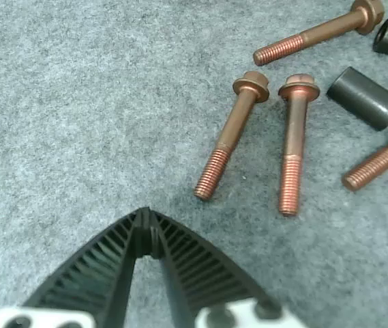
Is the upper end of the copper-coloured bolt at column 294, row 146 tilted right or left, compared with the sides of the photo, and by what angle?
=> 6° right
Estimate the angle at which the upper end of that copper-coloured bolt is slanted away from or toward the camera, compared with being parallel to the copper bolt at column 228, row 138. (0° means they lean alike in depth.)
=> 5° toward the camera
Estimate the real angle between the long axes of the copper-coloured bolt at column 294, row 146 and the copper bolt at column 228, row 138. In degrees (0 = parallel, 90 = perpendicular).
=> 15°
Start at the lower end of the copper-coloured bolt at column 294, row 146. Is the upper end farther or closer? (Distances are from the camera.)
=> Farther
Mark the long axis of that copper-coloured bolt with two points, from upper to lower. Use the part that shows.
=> column 301, row 74 and column 287, row 215
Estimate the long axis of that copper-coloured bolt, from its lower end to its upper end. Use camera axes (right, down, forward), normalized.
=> [0.17, -0.95, 0.26]
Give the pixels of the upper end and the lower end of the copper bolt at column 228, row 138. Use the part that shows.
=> column 259, row 73 and column 200, row 198
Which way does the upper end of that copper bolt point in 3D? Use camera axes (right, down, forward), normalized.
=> [0.42, -0.87, 0.27]
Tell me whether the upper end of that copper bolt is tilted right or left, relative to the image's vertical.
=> Right
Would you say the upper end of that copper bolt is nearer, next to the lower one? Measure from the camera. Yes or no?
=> No
